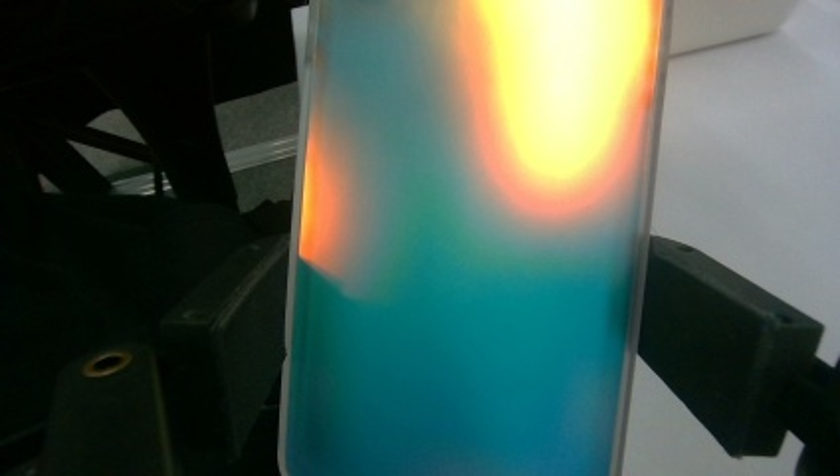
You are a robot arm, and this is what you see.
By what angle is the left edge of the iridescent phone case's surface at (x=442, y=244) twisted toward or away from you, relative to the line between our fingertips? away by 2 deg
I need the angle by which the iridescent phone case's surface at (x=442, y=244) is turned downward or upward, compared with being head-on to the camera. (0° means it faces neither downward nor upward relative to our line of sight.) down by 7 deg
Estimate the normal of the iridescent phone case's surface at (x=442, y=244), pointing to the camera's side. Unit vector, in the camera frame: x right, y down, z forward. [-0.02, 0.11, -0.99]
